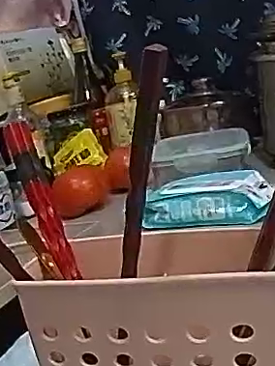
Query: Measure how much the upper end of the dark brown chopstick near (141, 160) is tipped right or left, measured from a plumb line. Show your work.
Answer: Ends: upper (157, 44); lower (129, 277)
Axis, lower to upper (right, down, forward): x=0.08, y=-0.91, z=-0.41
Up: x=-0.18, y=-0.96, z=-0.22
Result: 15 degrees right
